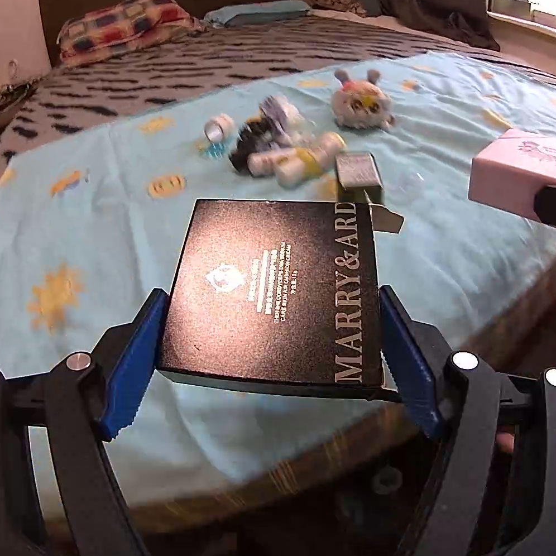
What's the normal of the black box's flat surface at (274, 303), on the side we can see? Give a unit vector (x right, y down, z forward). [-0.05, -0.50, -0.87]
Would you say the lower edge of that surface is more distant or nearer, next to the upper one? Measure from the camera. nearer
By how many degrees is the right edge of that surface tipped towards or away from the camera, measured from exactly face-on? 4 degrees towards
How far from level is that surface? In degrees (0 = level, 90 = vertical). 12 degrees
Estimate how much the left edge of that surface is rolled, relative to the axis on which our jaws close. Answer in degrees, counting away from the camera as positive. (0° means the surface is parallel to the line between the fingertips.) 5
